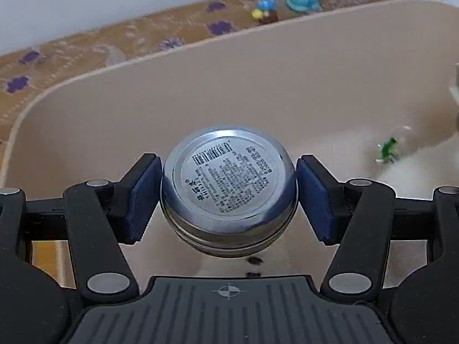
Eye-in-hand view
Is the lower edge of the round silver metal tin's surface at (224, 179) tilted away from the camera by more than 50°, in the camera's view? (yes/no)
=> no
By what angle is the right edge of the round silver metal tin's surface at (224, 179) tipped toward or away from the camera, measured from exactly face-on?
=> away by 1°
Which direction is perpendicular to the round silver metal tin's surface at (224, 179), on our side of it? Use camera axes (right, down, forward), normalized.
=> [0.03, -0.45, -0.89]
